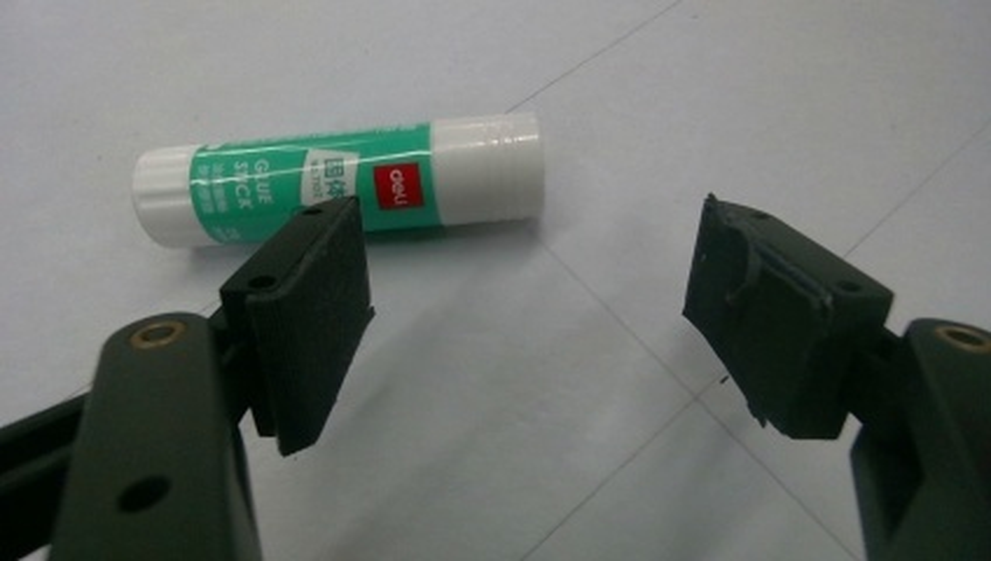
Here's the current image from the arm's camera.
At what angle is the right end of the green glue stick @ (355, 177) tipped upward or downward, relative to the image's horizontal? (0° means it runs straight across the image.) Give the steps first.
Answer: Ends: right (543, 161); left (132, 197)
Result: 5° upward
